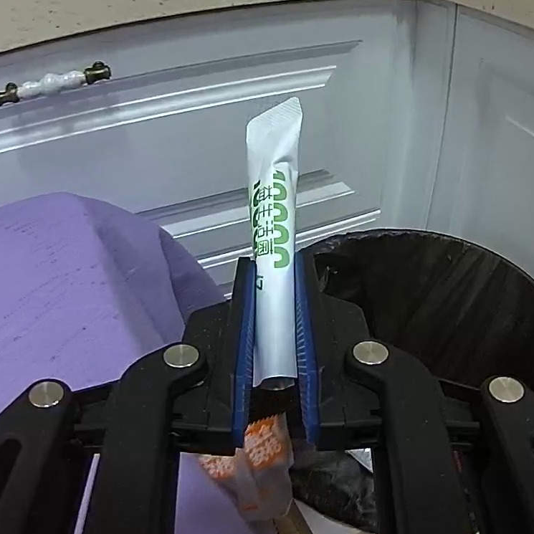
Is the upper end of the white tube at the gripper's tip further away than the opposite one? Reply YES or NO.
YES
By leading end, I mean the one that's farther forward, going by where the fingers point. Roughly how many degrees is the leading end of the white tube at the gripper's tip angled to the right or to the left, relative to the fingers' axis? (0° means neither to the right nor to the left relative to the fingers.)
Left by 1 degree
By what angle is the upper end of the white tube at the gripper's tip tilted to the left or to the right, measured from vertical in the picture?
Left by 1 degree
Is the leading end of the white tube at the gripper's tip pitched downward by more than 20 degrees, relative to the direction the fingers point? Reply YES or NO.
NO
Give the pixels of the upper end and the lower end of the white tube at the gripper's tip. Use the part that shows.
(273, 97) and (277, 387)
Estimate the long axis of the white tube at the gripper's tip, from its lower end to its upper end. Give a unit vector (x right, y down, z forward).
[0.00, -0.90, 0.43]
